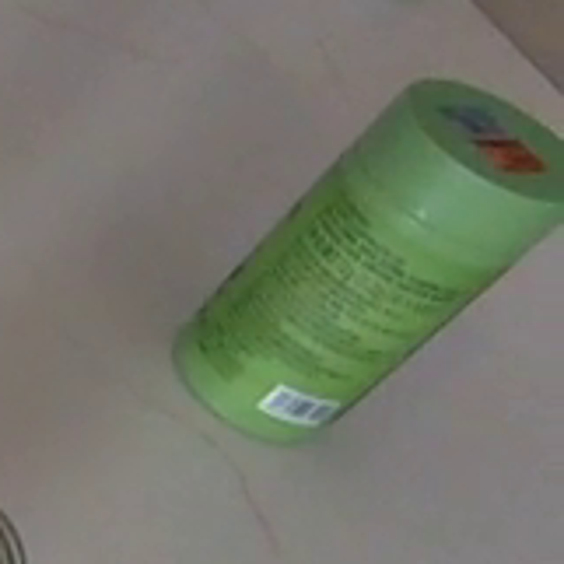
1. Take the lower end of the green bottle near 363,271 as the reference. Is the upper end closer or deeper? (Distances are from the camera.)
Closer.
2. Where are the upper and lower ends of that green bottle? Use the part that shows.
519,110 and 222,417
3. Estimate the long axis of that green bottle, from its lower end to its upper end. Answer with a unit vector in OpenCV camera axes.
[0.53, -0.68, -0.50]
